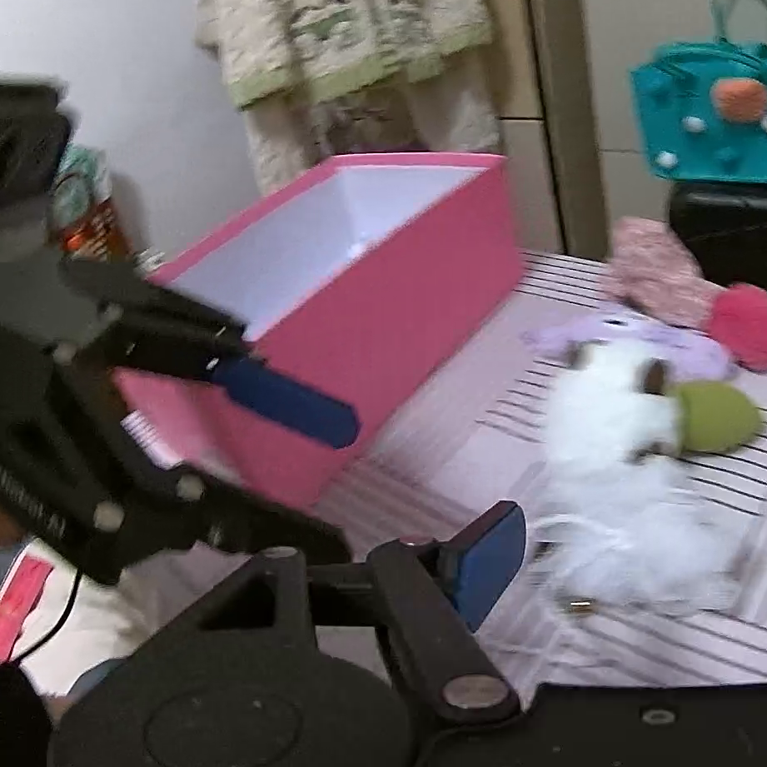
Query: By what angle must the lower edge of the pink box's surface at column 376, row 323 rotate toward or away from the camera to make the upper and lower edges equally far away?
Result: turn it 12 deg toward the camera
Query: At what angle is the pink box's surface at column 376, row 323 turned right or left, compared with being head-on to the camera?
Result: 44 deg right
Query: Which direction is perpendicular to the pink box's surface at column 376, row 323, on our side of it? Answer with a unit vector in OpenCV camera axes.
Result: [0.70, 0.21, -0.69]
